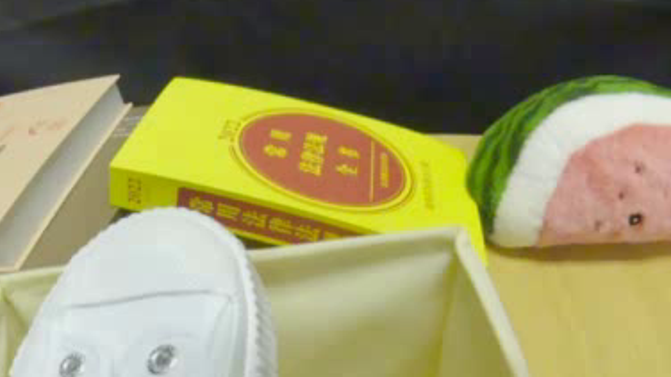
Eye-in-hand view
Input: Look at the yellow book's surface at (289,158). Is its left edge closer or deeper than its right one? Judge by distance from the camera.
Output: Closer
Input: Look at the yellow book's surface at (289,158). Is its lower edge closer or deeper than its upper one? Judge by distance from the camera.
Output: Closer
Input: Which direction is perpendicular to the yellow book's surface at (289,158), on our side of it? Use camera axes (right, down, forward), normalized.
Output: x=0.26, y=-0.77, z=-0.58
